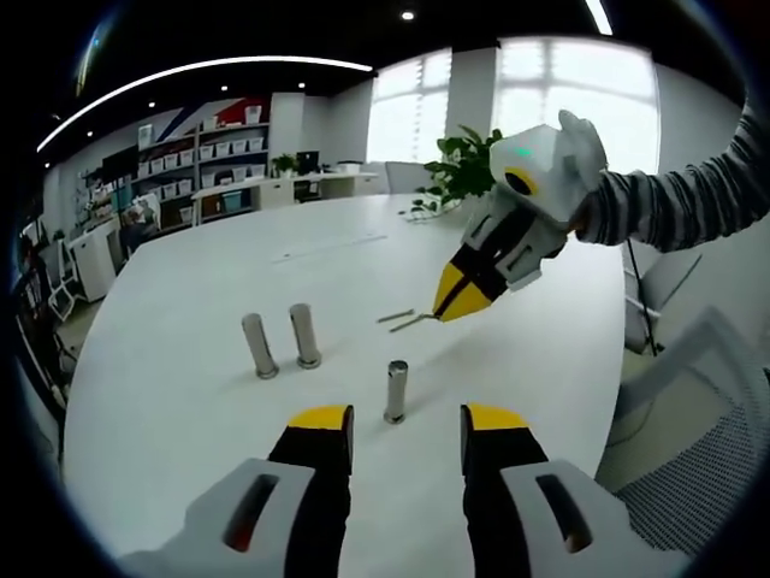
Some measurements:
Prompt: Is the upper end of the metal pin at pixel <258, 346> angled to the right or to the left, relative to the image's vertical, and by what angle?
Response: 19 degrees left

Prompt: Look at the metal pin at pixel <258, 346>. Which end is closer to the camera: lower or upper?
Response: Upper

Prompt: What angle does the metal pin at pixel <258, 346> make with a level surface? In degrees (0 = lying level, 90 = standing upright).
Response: 88 degrees

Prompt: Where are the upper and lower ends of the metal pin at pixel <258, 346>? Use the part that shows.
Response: <248, 313> and <270, 378>

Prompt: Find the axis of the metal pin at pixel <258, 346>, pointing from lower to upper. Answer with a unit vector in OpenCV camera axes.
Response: [0.02, -0.89, -0.45]

